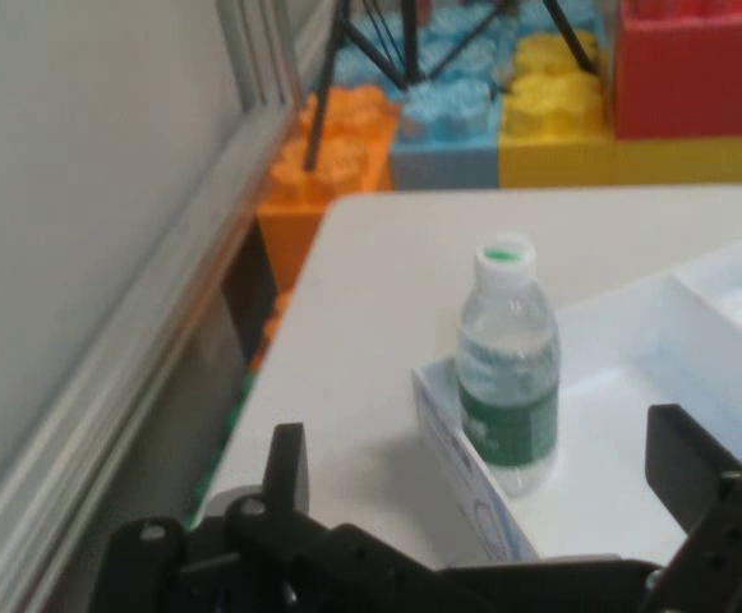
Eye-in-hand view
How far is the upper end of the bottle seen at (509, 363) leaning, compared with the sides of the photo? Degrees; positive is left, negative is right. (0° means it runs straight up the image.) 4
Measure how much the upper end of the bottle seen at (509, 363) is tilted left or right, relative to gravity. left by 3°
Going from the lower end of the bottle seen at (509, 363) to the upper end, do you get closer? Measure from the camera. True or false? true
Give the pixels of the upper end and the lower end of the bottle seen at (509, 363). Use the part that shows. (500, 235) and (518, 496)
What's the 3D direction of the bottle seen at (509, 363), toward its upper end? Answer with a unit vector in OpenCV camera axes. (-0.15, -0.82, -0.55)
